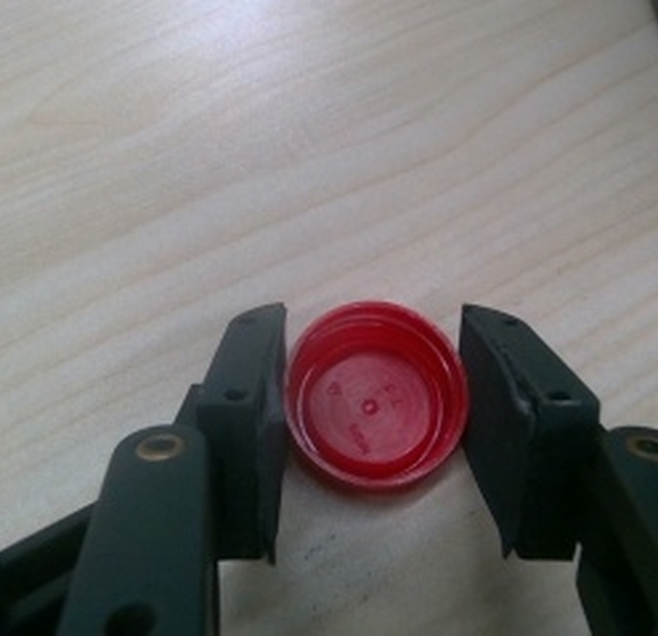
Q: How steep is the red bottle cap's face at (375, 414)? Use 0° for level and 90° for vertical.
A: 1 degree
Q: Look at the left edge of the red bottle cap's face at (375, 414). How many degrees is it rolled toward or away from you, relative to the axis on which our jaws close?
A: 0 degrees
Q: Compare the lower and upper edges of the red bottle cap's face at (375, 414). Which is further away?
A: upper
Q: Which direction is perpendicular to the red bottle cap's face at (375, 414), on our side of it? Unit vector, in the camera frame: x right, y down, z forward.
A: x=0.02, y=-0.42, z=-0.91
